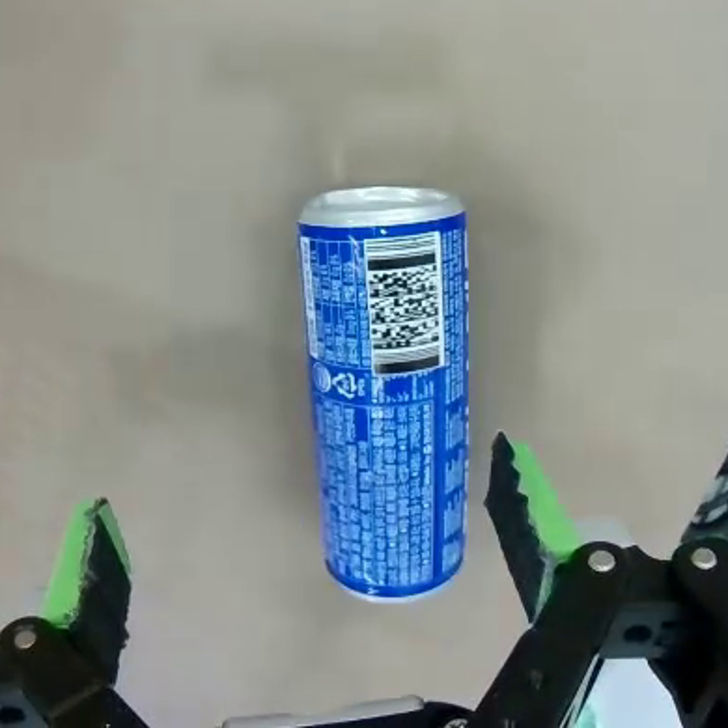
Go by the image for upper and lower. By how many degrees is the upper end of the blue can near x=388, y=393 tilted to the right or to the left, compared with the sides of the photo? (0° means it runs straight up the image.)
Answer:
2° left
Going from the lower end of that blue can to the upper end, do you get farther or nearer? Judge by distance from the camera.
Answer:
nearer
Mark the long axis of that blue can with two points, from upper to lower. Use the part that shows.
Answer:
x=379, y=187 and x=390, y=600
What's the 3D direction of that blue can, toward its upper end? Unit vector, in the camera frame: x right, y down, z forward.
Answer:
x=-0.04, y=-0.93, z=-0.37
